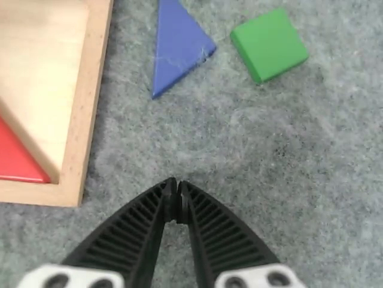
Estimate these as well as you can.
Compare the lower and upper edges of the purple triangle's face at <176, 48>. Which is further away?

Upper.

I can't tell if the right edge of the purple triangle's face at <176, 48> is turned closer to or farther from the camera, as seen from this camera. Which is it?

Farther.

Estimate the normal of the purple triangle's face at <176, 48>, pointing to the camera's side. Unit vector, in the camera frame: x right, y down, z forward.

[0.18, -0.13, -0.97]

